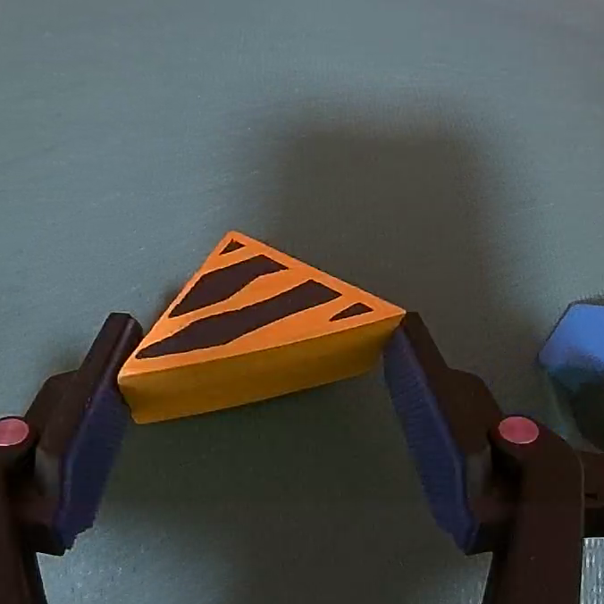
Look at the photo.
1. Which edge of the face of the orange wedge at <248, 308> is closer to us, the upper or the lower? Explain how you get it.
Normal (right, down, forward): x=0.08, y=-0.54, z=-0.84
Result: Lower.
